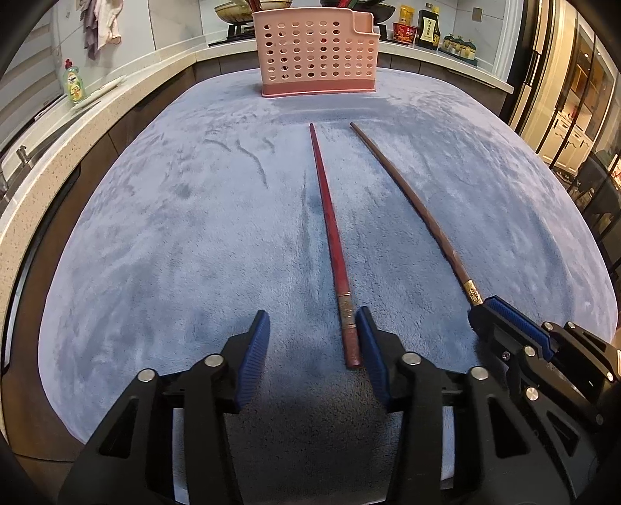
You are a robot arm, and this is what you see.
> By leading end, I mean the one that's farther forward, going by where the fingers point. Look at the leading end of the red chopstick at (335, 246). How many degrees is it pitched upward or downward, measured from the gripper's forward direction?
40° upward
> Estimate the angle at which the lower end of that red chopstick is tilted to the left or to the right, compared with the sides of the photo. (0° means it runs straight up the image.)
10° to the right
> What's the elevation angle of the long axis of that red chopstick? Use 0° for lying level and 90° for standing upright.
1°
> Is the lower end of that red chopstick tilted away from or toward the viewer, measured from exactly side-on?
toward the viewer
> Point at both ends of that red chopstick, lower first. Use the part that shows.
(354, 369) and (311, 124)
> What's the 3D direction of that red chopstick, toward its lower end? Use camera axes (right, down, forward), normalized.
x=0.08, y=0.82, z=-0.56
